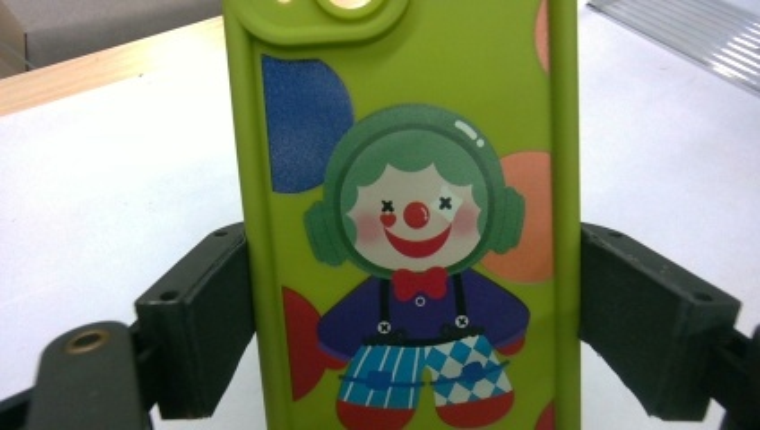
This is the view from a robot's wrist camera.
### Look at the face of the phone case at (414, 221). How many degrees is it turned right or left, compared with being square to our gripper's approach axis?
right by 1 degree

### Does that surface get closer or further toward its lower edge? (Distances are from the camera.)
further

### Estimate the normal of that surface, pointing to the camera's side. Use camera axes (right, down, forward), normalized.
(0.02, 0.13, -0.99)

